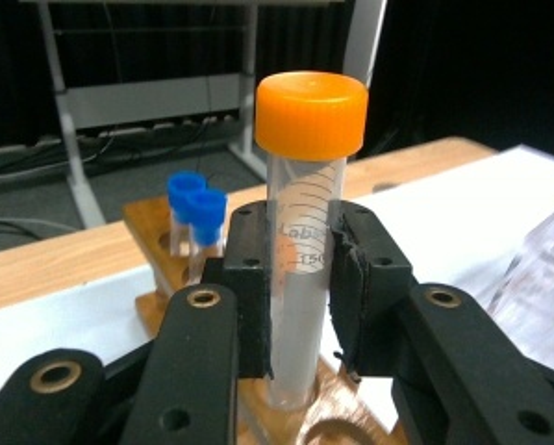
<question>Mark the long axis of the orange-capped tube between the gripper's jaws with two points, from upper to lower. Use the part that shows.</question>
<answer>309,72 and 293,410</answer>
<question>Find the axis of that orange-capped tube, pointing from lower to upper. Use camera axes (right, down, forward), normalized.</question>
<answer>[0.00, -0.81, -0.58]</answer>
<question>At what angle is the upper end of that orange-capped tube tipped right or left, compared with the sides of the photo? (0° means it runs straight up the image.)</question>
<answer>3 degrees right</answer>
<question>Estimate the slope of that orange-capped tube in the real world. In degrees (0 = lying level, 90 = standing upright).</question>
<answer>84 degrees</answer>
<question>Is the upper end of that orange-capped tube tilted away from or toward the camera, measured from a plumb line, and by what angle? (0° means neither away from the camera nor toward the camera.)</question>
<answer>5 degrees toward</answer>
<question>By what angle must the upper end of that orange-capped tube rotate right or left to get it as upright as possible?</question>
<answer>turn it 3 degrees right</answer>
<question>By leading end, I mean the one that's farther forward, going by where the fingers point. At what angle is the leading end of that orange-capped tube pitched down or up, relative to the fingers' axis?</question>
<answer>72 degrees down</answer>
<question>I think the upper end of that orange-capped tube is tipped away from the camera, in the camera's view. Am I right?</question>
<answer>no</answer>
